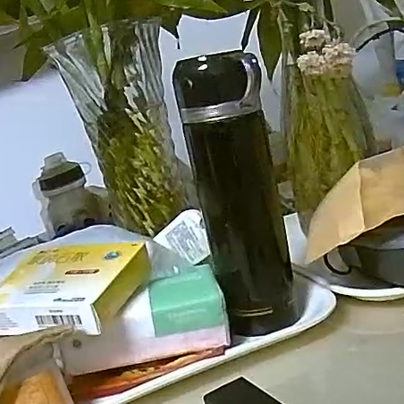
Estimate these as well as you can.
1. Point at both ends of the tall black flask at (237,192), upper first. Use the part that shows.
(205,55) and (267,333)
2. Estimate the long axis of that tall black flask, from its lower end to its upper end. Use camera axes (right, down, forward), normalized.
[-0.23, -0.95, -0.21]
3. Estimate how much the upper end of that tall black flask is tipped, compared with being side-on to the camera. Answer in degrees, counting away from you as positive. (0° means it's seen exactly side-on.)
-12
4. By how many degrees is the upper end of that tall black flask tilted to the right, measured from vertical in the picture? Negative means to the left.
-13
